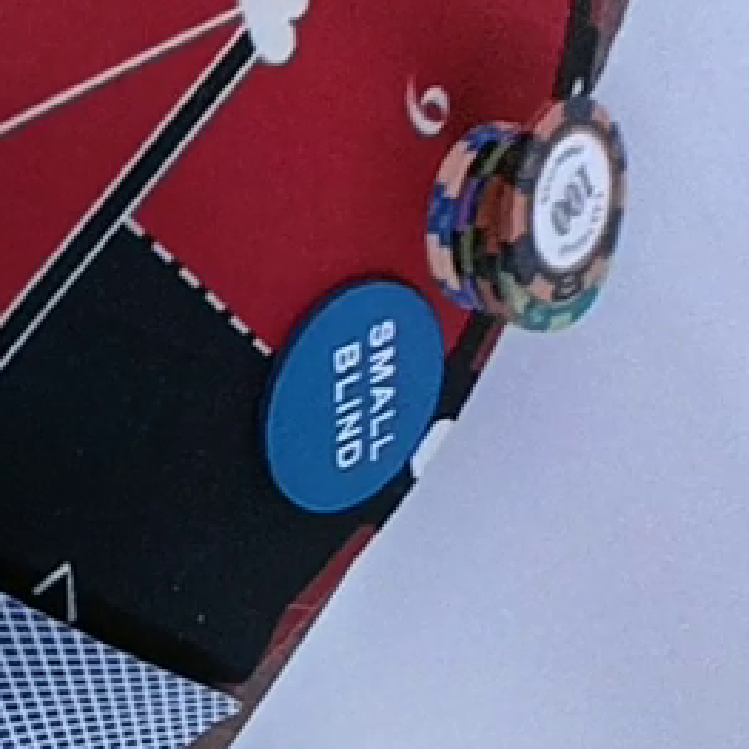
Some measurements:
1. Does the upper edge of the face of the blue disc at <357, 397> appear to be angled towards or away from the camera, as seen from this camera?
Towards
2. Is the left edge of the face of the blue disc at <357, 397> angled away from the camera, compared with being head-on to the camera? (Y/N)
N
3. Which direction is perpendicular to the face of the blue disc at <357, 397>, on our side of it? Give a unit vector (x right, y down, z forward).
x=0.66, y=0.34, z=-0.67
